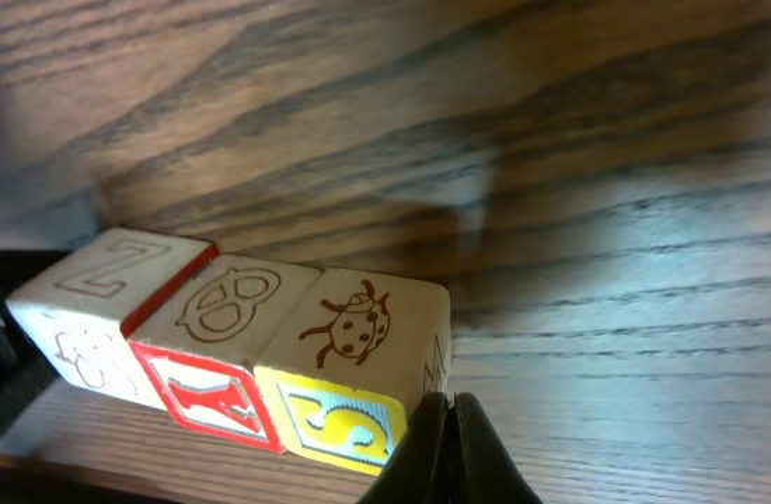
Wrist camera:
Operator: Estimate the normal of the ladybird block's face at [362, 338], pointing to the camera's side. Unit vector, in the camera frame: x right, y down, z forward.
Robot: x=-0.08, y=-0.79, z=-0.60
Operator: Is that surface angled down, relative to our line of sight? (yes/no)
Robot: No.
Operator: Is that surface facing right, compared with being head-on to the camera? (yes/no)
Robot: No.
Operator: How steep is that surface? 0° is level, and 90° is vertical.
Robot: 89°.
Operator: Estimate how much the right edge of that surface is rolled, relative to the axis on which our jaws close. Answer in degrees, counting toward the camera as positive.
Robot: 0
